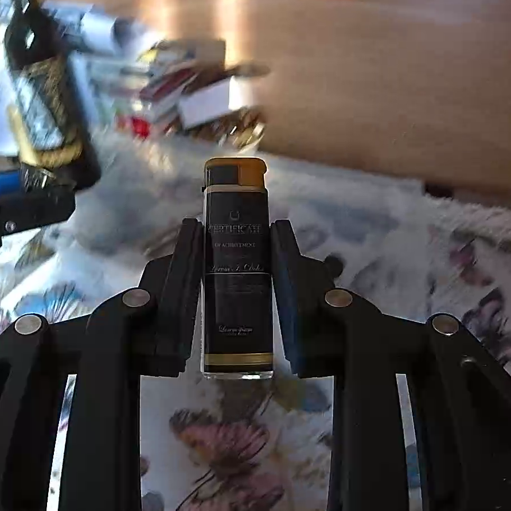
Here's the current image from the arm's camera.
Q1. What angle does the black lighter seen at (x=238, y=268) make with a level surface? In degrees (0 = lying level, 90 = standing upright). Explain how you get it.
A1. Ends: upper (x=236, y=157); lower (x=239, y=378)
Axis, lower to upper (right, down, forward): (-0.03, -0.97, 0.24)
Up: (0.01, -0.64, -0.77)
Result: 26°

